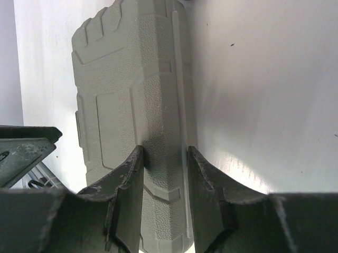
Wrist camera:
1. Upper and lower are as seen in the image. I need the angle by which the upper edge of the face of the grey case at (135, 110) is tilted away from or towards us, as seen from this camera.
towards us by 7°
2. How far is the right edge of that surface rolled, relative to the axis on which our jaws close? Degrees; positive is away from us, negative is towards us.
-43
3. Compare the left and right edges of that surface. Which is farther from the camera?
the left edge
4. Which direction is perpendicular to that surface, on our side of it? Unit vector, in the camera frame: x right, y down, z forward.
(-0.68, 0.13, -0.72)
